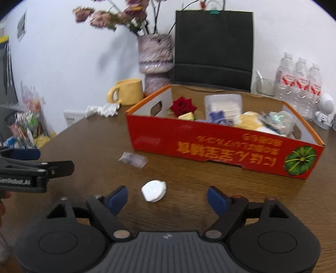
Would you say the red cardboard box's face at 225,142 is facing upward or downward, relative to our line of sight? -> Downward.
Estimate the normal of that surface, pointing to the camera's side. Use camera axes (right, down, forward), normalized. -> x=-0.33, y=0.54, z=-0.78
